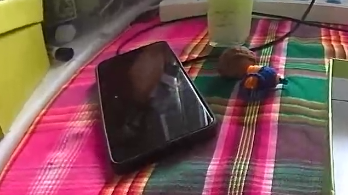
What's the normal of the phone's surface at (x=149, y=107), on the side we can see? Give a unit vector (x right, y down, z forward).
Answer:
[-0.17, -0.82, -0.54]
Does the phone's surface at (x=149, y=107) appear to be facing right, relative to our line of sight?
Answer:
No.
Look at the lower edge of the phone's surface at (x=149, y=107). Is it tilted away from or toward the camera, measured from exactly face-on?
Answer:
Toward the camera.
